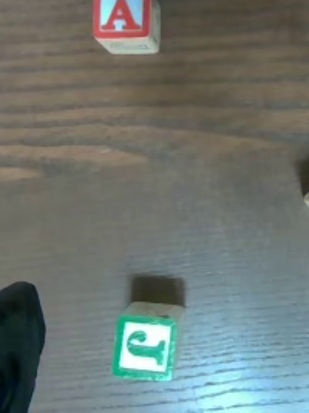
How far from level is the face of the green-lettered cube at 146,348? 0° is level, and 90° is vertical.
1°
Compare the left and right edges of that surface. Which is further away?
left
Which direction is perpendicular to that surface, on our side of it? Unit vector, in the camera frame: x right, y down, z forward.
x=-0.16, y=0.02, z=-0.99
